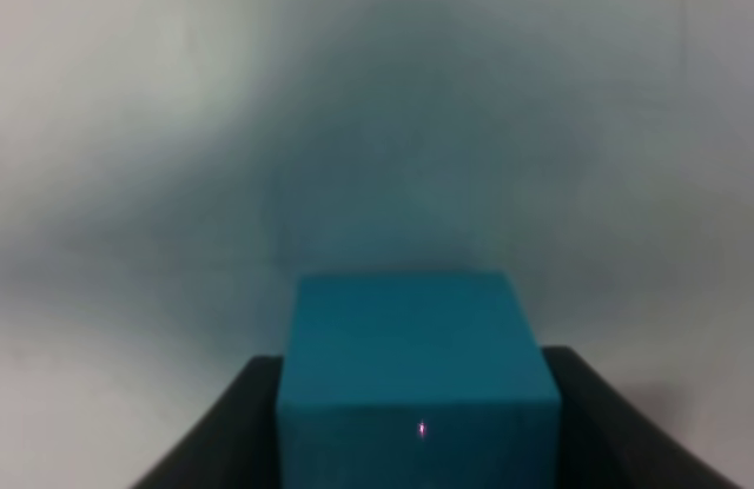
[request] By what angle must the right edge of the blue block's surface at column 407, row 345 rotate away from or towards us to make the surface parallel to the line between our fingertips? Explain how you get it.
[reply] Normal (right, down, forward): x=0.01, y=-0.89, z=-0.45
Line between the fingertips: x=1.00, y=-0.01, z=0.00
Result: Turn it 1° towards us
